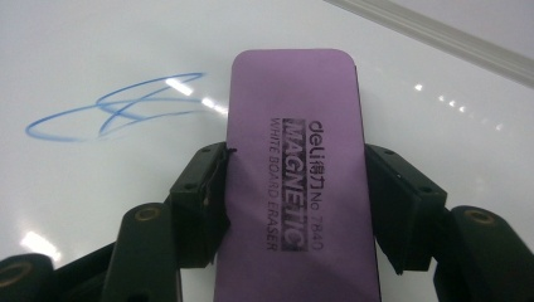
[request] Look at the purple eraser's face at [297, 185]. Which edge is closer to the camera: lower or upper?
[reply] Lower
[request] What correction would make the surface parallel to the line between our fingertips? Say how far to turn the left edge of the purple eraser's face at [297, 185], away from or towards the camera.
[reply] Turn it towards the camera by 4°
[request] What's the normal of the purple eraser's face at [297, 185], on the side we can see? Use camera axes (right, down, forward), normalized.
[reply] x=-0.06, y=-0.27, z=-0.96
